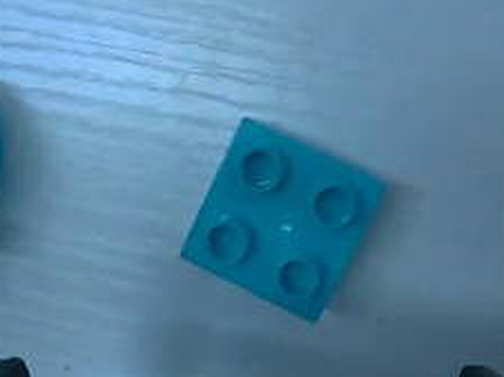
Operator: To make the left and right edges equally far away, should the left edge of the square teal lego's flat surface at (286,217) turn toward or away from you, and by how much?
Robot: Turn it 4 degrees toward me.
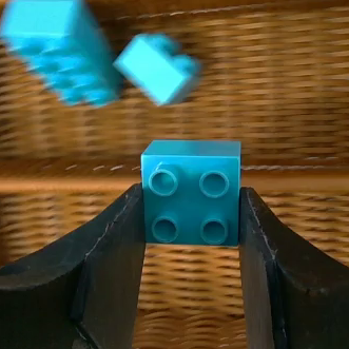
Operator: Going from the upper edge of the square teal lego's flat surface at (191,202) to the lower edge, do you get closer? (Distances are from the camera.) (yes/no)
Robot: No.
